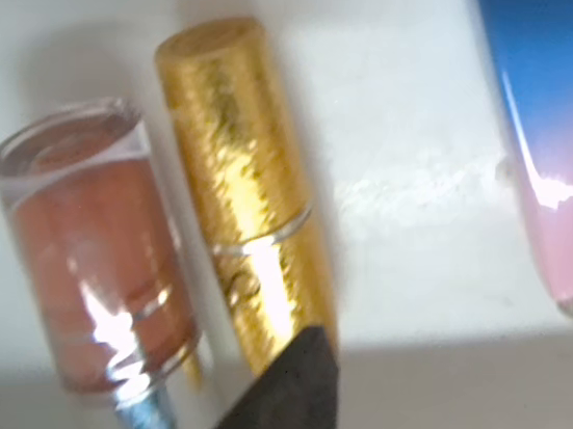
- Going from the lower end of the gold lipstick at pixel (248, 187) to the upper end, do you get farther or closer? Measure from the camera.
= closer
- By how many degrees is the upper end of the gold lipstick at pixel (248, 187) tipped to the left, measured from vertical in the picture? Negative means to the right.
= 15
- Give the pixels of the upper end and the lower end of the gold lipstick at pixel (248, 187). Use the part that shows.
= (203, 23) and (295, 362)
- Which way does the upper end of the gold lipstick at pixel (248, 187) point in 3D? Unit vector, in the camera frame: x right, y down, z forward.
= (-0.28, -0.84, -0.46)
